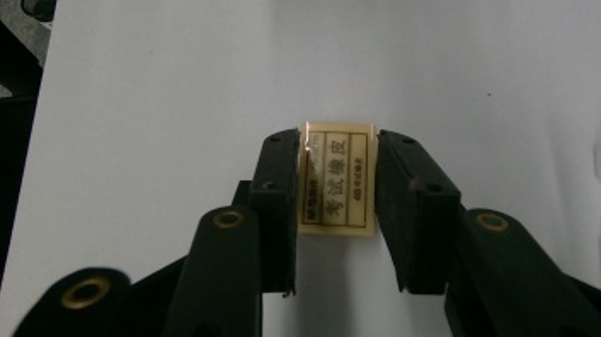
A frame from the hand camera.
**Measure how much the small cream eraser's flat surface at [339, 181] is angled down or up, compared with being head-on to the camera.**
up by 3°

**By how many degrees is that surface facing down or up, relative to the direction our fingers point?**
up by 29°

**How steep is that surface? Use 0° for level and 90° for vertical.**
7°

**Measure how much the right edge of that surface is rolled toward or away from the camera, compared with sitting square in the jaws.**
toward by 4°

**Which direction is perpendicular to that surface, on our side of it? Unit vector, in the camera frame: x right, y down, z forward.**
[-0.07, -0.09, -0.99]

